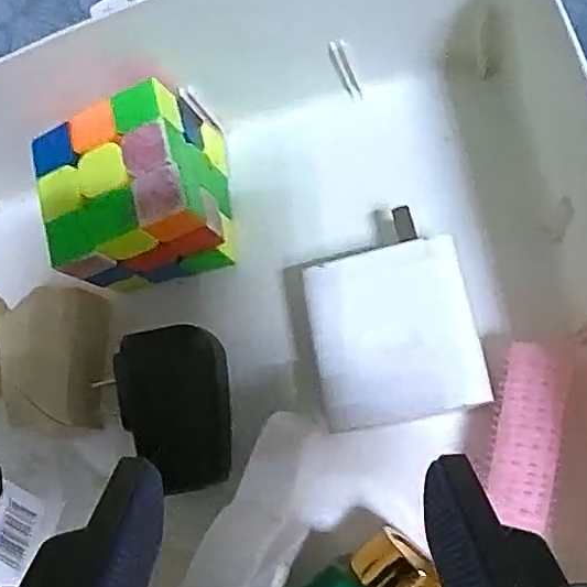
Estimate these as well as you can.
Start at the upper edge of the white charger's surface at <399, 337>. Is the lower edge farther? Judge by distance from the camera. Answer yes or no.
No
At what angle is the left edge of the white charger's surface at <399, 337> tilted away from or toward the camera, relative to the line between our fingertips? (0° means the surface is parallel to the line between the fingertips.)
Away by 15°
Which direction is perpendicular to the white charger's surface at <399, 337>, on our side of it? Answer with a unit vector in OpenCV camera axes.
x=-0.26, y=-0.20, z=-0.94
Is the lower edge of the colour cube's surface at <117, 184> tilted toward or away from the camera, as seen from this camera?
Toward
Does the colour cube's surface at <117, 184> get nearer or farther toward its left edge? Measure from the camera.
Farther
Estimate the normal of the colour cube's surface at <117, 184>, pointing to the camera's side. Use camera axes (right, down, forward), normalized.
x=-0.28, y=-0.18, z=-0.94
